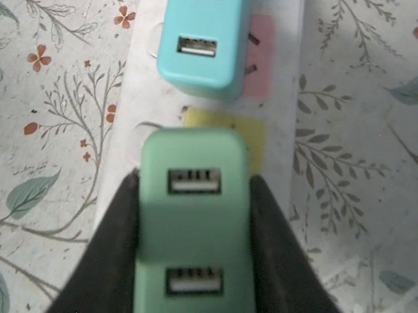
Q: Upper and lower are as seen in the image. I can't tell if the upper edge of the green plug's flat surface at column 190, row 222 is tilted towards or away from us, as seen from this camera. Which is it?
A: towards us
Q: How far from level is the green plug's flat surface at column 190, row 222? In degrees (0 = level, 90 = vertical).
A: 9°
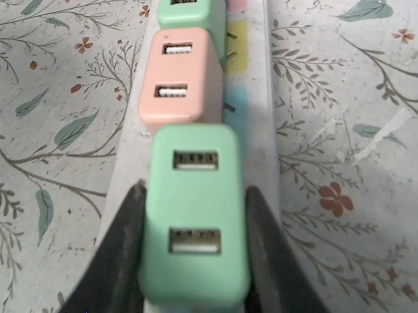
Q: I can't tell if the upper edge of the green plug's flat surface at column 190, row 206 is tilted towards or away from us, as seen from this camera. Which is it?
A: away from us
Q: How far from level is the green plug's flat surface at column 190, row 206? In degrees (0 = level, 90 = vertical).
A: 13°
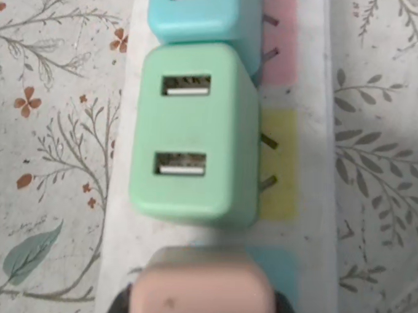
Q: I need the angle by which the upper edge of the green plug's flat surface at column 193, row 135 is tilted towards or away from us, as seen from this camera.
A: 13° away from us
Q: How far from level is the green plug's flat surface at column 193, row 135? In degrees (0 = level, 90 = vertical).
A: 1°
